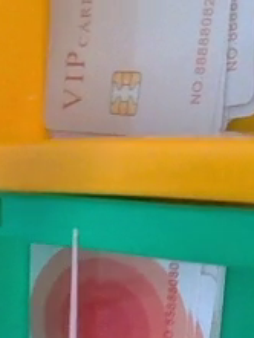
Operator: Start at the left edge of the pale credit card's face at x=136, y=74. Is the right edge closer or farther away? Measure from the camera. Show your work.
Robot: Normal (right, down, forward): (-0.45, 0.00, -0.89)
Result: Closer.
